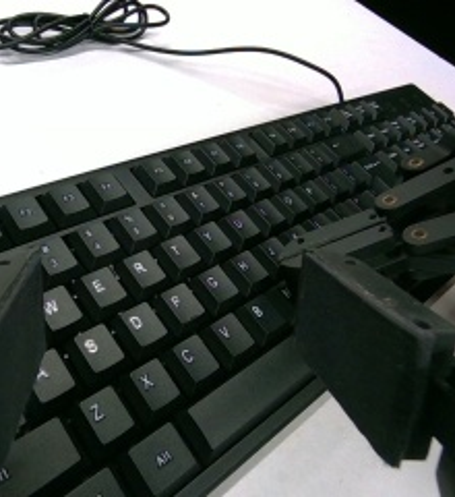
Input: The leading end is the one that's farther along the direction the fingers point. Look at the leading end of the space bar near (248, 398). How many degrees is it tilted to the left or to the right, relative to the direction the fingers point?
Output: to the right by 51 degrees
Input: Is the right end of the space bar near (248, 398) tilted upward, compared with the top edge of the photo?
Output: yes
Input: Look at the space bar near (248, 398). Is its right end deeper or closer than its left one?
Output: deeper
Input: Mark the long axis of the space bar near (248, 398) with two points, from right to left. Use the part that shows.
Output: (304, 351) and (191, 445)
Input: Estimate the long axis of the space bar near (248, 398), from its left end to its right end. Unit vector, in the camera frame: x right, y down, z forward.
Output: [0.64, -0.34, 0.69]
